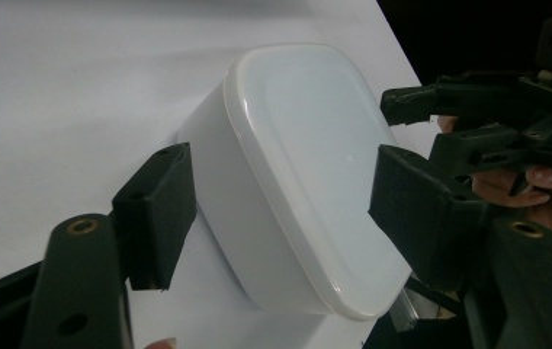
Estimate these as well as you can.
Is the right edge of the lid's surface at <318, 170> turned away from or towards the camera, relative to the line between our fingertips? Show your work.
Normal (right, down, forward): (0.65, -0.29, -0.70)
Line between the fingertips: (1.00, 0.00, 0.04)
Result: Away.
